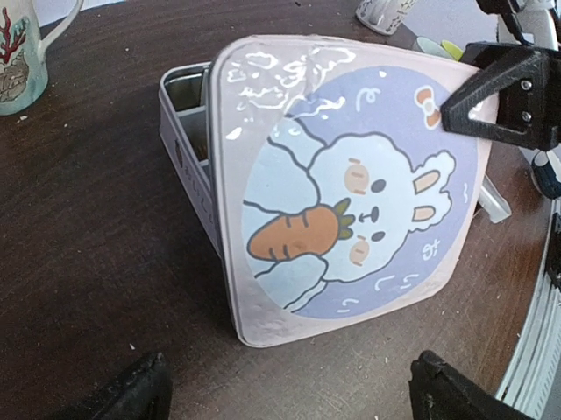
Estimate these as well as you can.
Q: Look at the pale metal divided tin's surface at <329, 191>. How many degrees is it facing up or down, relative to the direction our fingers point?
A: 2 deg down
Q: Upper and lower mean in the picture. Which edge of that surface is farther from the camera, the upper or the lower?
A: the lower edge
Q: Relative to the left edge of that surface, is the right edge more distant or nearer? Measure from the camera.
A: more distant
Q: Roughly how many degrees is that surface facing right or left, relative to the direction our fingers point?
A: 18 deg right
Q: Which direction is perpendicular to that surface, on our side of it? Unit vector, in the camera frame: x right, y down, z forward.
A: [0.28, 0.40, -0.87]
